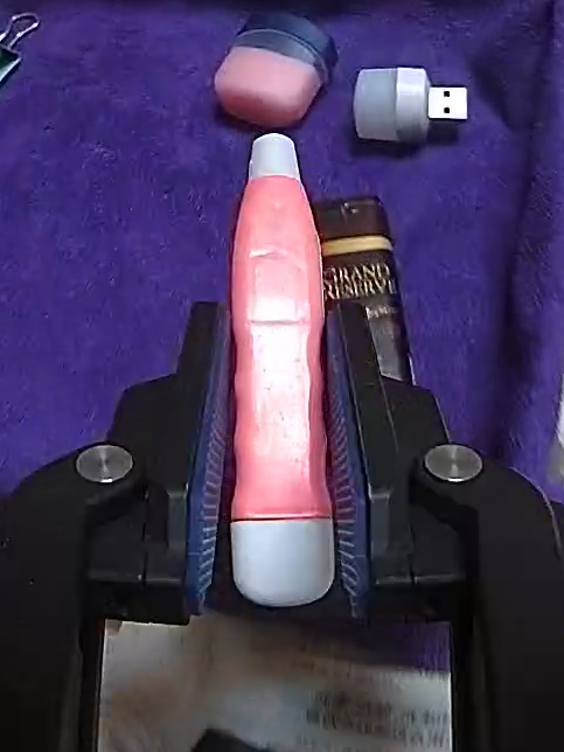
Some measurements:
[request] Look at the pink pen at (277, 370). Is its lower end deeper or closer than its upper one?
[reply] closer
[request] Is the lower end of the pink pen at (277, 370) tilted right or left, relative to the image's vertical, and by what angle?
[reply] 1° right
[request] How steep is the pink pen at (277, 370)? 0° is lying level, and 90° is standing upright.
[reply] 7°
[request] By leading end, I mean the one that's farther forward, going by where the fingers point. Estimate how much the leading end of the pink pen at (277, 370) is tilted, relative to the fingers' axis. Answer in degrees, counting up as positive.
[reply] 42
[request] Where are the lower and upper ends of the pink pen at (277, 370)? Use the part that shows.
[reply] (282, 605) and (273, 133)
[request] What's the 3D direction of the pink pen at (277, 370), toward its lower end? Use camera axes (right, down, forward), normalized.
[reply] [0.02, 0.97, -0.26]
